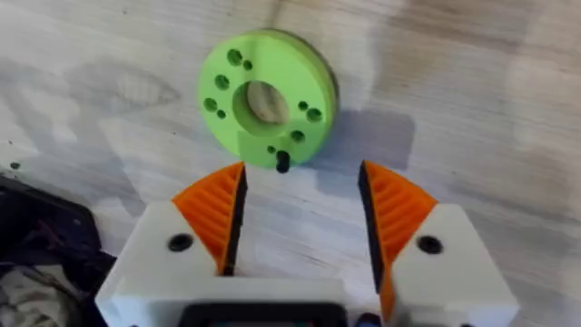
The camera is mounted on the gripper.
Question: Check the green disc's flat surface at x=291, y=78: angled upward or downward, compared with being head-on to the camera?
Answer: Down.

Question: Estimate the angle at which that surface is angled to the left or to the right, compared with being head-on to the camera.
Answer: Left by 17 degrees.

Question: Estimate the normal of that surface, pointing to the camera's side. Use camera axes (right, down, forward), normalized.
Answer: [-0.29, 0.51, -0.81]

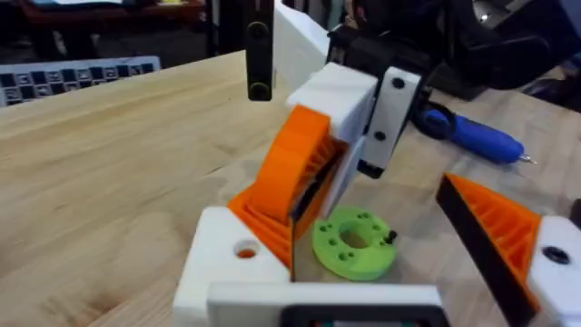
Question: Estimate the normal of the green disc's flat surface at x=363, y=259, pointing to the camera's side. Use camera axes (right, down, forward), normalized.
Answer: [0.13, -0.78, -0.61]

